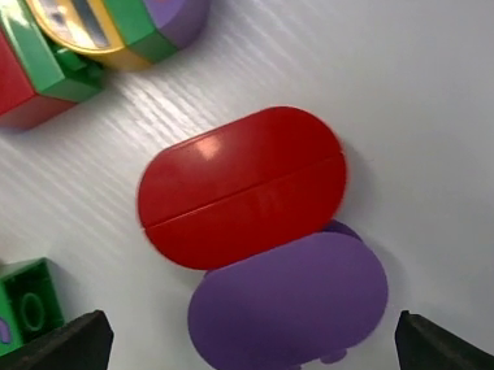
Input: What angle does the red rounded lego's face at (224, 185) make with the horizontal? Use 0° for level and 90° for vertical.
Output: 2 degrees.
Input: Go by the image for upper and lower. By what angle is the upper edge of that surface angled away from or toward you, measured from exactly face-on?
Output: 7 degrees toward.
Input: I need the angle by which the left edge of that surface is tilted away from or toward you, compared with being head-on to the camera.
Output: 6 degrees away.
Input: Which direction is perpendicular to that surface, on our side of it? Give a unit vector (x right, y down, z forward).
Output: (-0.07, 0.11, -0.99)
